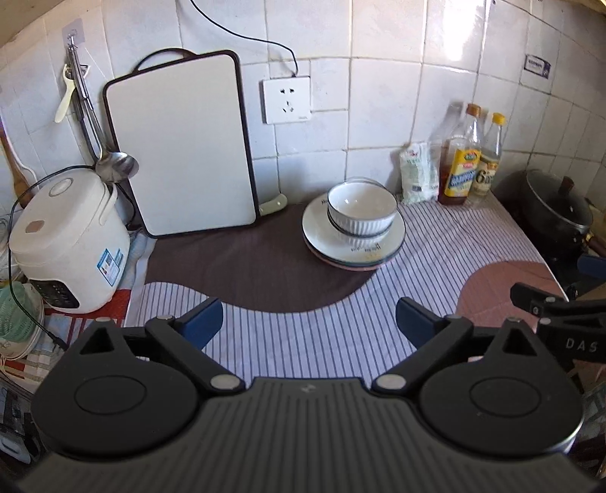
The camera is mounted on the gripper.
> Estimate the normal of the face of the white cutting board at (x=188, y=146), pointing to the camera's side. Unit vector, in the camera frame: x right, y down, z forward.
x=0.12, y=0.63, z=-0.77
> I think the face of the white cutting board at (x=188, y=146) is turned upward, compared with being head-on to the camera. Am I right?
no
